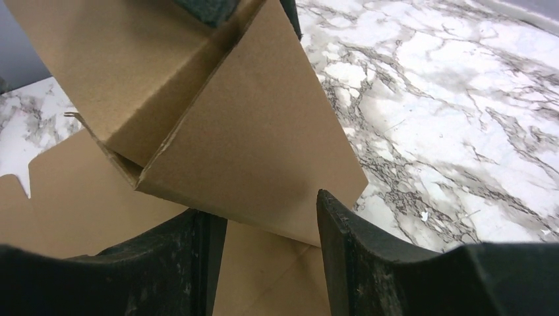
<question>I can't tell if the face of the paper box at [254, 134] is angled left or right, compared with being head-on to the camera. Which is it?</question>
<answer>right</answer>
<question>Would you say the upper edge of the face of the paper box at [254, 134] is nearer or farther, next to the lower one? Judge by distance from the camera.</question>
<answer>nearer</answer>
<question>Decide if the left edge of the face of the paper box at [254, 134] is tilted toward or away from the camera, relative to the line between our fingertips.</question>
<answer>toward</answer>
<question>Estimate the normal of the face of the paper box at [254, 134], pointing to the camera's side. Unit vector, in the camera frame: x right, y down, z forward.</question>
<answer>(0.75, 0.38, -0.54)</answer>
